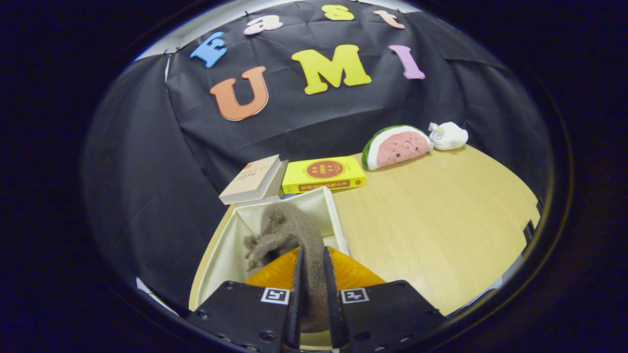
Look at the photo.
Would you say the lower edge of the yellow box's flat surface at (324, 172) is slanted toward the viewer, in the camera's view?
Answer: Yes.
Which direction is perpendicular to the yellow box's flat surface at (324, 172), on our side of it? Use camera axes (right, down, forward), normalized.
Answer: (-0.11, -0.84, -0.53)
